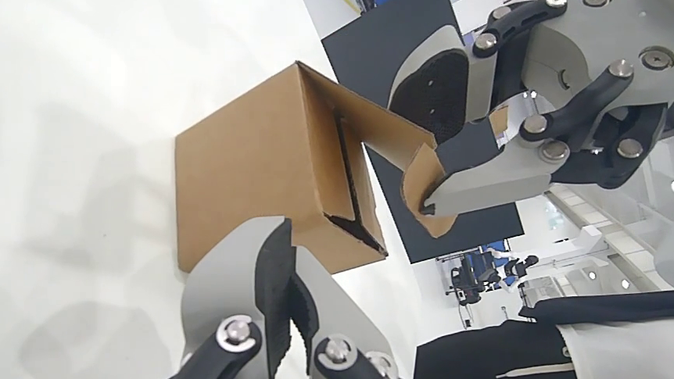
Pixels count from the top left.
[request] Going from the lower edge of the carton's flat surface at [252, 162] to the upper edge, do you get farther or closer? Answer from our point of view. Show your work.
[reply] Normal (right, down, forward): x=-0.41, y=-0.36, z=-0.84
Result: farther
